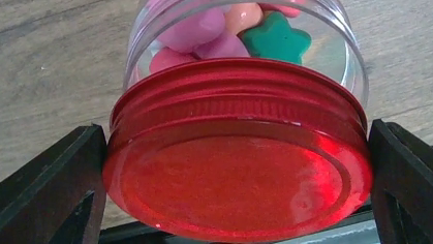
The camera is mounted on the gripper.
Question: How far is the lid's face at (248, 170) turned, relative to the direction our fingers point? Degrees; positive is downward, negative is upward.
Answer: 15

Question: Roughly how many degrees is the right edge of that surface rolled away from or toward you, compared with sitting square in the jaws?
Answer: 0°

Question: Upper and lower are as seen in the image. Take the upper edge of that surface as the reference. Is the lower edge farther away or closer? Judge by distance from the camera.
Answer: Farther away

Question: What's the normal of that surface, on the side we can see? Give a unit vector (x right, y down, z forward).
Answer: (-0.04, 0.83, -0.55)

